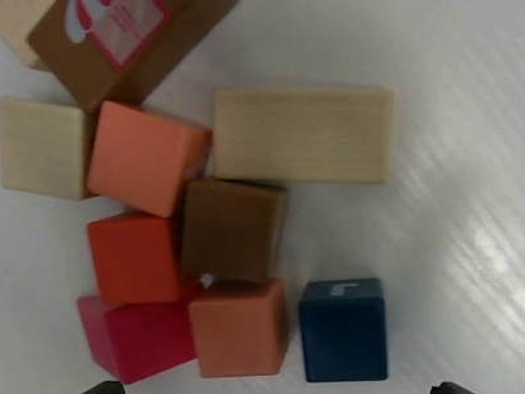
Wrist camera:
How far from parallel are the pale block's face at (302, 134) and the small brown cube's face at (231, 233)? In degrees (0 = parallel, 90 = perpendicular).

2°

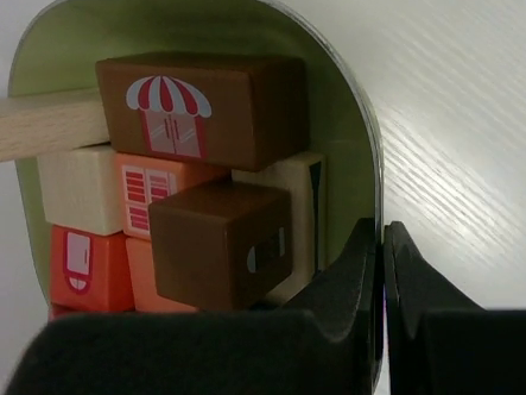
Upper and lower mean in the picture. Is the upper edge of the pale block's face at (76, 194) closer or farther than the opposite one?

closer

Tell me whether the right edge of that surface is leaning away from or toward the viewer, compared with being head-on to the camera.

toward

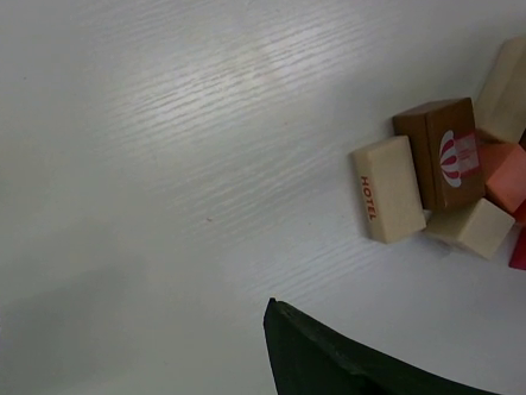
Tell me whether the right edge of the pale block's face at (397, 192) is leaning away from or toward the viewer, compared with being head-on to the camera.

away

